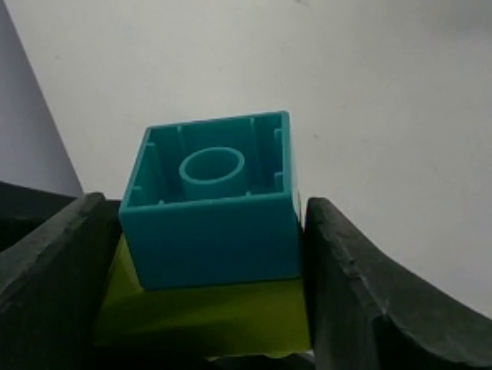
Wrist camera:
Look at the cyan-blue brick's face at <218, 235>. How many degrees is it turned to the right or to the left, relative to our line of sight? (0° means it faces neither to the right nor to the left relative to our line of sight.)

6° left

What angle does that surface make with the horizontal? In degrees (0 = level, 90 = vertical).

46°

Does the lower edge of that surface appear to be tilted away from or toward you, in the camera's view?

away

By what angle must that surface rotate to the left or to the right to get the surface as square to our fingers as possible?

turn it 4° right

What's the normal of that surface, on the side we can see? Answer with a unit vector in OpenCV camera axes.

(-0.05, 0.54, -0.84)

